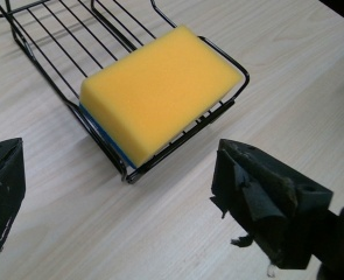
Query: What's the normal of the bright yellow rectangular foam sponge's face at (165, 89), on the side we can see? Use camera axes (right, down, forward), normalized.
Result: (0.37, -0.40, -0.83)
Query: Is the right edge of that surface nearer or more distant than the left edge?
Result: More distant
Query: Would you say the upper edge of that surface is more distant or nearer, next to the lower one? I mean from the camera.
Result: More distant
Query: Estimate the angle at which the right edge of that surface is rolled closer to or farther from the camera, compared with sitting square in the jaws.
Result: 7 deg farther from the camera
